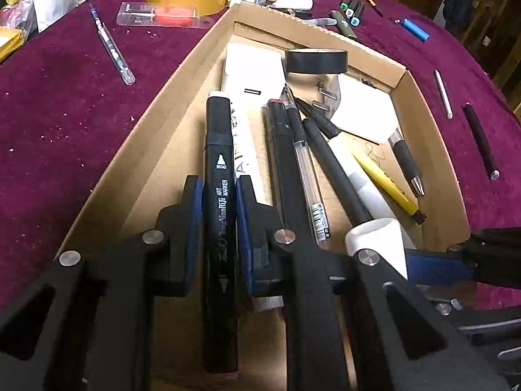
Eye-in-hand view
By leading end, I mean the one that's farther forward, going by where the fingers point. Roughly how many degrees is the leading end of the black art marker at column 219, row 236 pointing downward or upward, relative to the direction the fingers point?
Upward by 34°.
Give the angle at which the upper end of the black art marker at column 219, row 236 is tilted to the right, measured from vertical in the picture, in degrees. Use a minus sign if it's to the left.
-1
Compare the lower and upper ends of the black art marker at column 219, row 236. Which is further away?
The upper end.
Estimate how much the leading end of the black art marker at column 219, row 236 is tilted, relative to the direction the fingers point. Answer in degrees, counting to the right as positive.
-1
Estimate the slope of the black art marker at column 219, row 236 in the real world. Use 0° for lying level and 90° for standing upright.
3°.
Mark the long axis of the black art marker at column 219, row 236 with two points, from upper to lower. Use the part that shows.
column 216, row 95 and column 222, row 373
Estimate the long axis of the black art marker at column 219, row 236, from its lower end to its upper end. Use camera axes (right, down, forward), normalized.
(-0.10, -0.92, 0.39)
